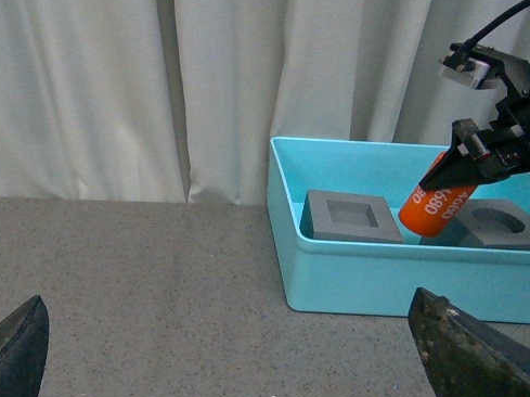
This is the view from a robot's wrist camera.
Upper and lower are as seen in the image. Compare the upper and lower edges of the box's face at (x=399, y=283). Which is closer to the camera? The upper edge.
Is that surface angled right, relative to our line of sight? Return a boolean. True
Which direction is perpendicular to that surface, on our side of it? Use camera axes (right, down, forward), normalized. x=0.08, y=0.61, z=-0.79
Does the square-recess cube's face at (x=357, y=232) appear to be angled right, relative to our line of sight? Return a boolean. True
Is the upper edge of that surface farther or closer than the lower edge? Farther.
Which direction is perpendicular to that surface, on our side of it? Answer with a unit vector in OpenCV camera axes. x=0.13, y=-0.86, z=-0.49
